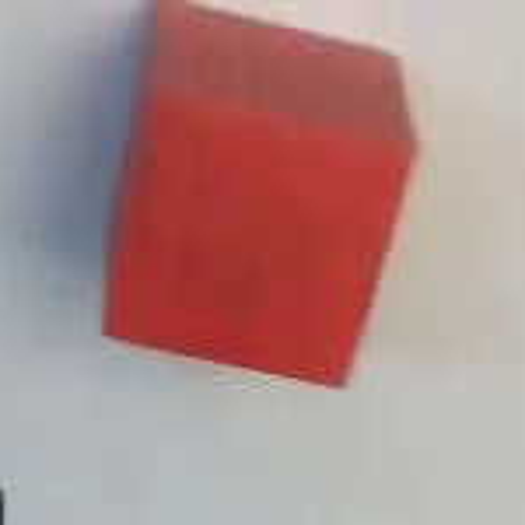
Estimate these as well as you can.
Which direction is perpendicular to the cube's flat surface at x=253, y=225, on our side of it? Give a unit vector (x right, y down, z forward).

(0.00, 0.42, -0.91)

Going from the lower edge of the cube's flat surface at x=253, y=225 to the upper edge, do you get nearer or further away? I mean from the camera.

Nearer.

